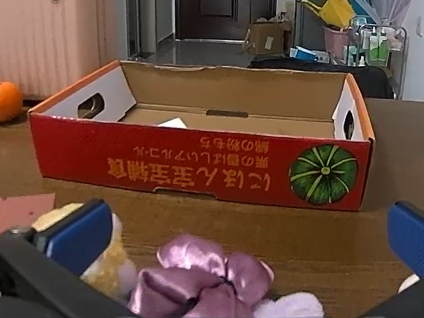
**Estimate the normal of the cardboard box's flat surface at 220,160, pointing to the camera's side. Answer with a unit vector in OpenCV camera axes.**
x=-0.21, y=0.47, z=-0.86

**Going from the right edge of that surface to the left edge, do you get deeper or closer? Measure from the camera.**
deeper

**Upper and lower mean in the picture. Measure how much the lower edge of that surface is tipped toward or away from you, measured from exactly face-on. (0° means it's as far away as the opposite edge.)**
29 deg away

